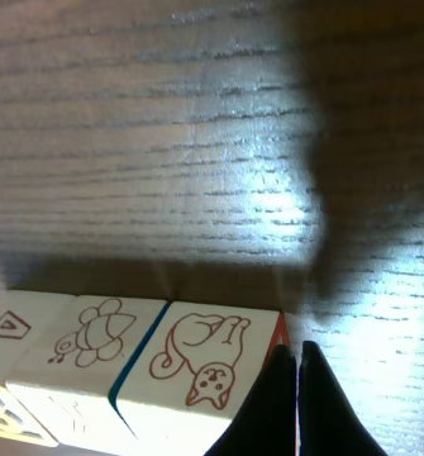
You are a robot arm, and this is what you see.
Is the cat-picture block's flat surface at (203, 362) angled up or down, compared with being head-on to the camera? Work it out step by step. Normal (right, down, forward): [-0.26, -0.76, -0.59]
Result: Up
